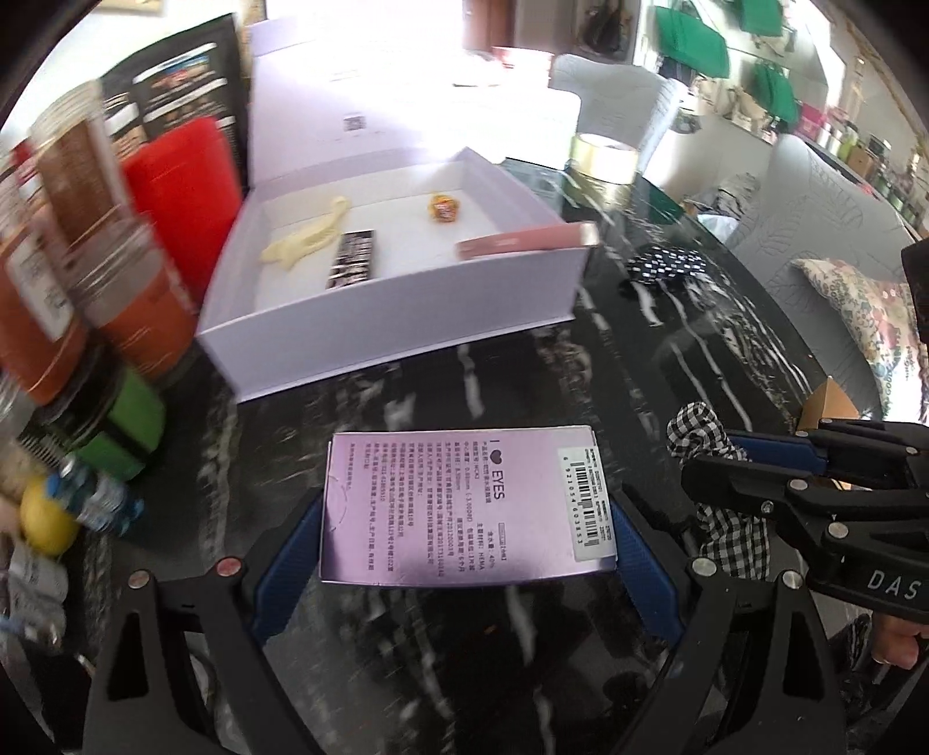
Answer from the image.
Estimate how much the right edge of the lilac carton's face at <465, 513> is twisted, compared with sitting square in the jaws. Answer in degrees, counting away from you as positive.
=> -1
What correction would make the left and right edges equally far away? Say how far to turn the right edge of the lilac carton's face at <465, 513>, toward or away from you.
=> Turn it 1° toward me.
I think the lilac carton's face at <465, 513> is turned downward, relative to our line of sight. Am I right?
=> No.
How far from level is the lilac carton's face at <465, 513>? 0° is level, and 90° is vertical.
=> 3°.
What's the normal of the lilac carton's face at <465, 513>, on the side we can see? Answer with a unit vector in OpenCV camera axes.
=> x=0.01, y=-0.56, z=-0.83
